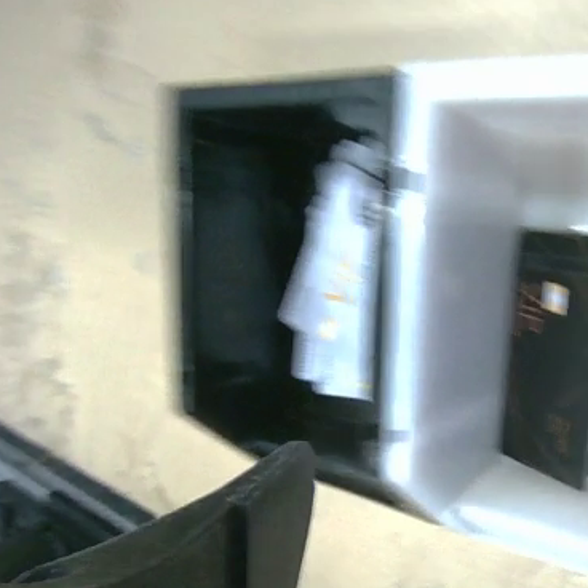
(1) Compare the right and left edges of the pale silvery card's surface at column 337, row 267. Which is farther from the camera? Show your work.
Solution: Normal (right, down, forward): (-0.69, 0.02, -0.72)
Result: Left.
